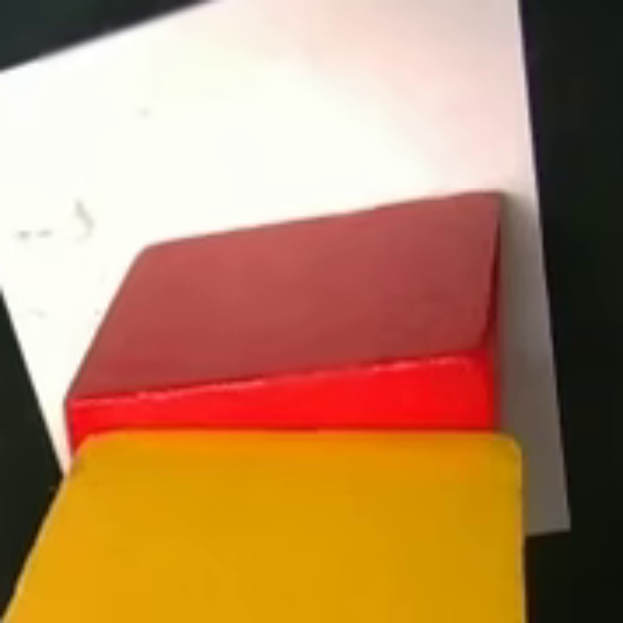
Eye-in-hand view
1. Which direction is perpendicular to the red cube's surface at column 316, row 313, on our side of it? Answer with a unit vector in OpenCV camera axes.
x=-0.13, y=-0.92, z=-0.37
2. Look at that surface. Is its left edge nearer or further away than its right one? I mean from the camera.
further away
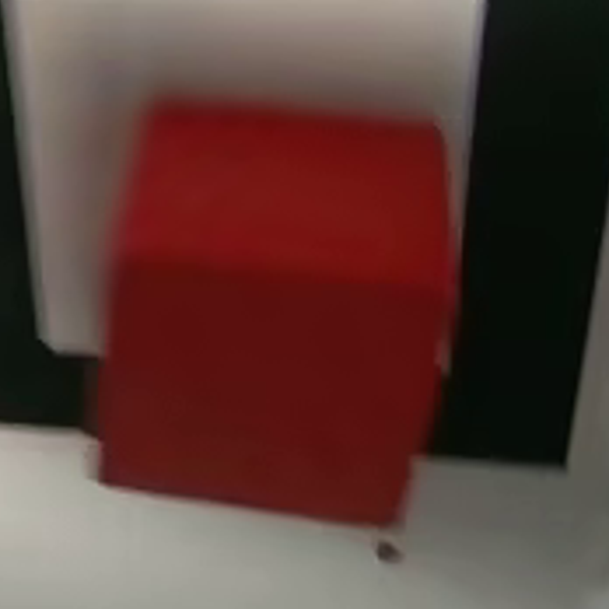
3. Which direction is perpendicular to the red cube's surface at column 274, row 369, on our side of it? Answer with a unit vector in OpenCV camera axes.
x=-0.02, y=0.59, z=-0.81
